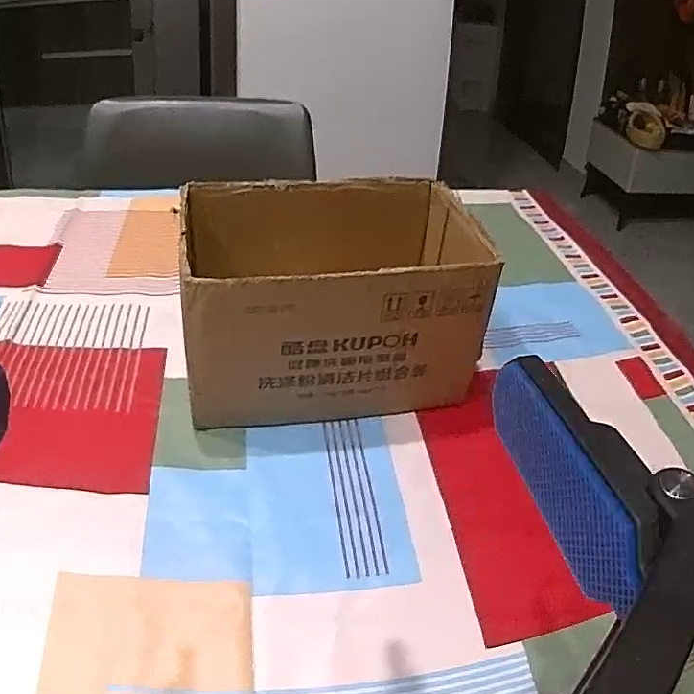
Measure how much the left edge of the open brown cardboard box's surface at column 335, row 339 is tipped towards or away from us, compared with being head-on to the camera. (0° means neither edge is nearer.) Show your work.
Normal (right, down, forward): x=0.21, y=0.67, z=-0.72
Result: 15° towards
